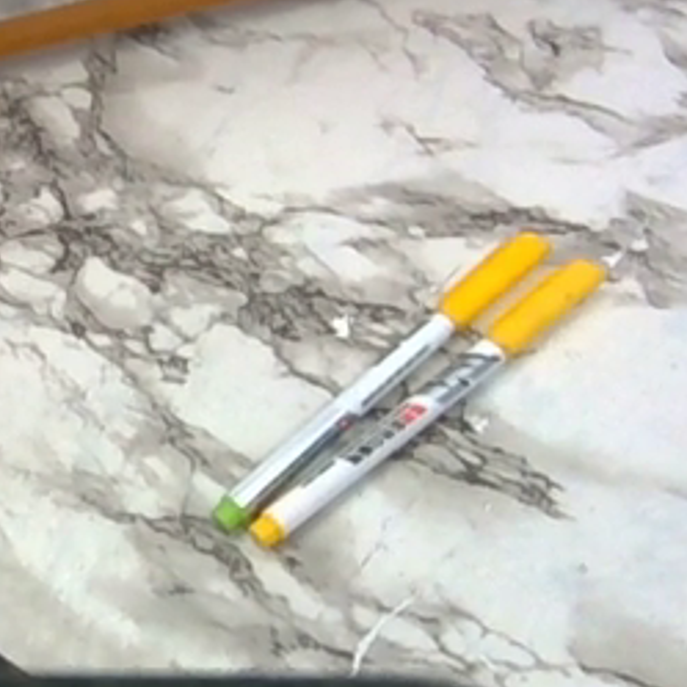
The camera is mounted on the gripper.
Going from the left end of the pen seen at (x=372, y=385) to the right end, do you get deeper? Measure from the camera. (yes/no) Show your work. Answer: Ends: right (x=542, y=237); left (x=217, y=520)
Axis, left to right (right, down, forward): [0.68, -0.64, 0.36]
Result: yes
